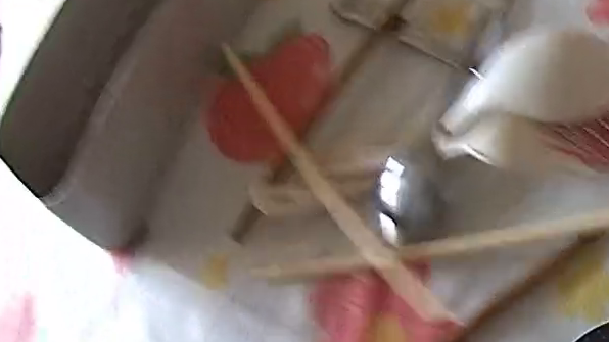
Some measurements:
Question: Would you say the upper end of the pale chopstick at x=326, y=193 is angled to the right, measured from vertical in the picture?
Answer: Nope

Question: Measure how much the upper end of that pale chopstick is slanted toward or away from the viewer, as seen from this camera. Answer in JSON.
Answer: {"direction": "away", "degrees": 42}

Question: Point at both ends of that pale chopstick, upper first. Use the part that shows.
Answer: x=225, y=44 and x=446, y=327

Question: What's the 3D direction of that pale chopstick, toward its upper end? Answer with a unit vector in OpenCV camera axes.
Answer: (-0.48, -0.59, 0.66)

